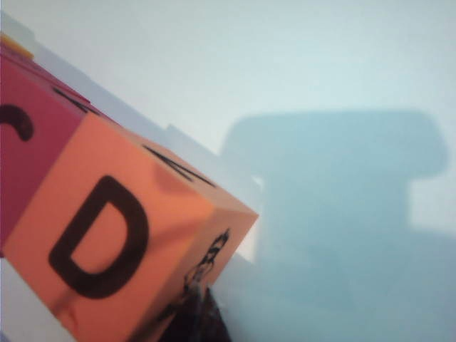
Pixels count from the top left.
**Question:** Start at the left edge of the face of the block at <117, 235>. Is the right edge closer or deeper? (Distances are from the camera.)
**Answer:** closer

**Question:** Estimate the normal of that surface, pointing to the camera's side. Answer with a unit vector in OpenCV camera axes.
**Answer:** x=-0.29, y=-0.15, z=-0.95

